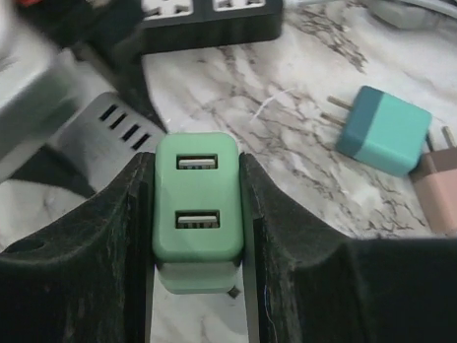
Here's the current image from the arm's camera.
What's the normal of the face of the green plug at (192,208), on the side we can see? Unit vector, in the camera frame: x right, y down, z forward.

x=0.03, y=-0.36, z=-0.93

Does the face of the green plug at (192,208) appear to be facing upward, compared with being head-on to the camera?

yes

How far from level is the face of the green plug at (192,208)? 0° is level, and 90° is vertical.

6°

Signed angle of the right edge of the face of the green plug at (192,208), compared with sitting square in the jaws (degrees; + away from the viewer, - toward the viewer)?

1

